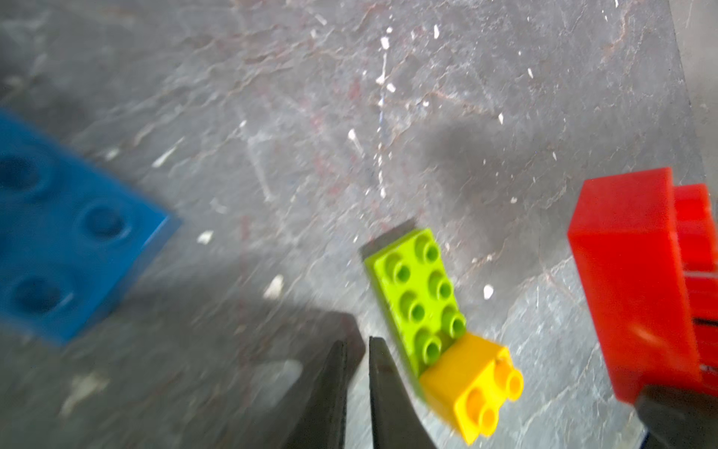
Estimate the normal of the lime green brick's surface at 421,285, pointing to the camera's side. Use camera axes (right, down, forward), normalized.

(0.39, -0.10, -0.92)

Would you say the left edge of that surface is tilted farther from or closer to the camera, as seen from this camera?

Closer

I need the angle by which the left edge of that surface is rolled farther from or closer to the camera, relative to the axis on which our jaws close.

Closer by 23°

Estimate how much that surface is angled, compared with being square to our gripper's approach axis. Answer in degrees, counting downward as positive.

-35

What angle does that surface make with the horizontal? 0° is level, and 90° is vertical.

4°

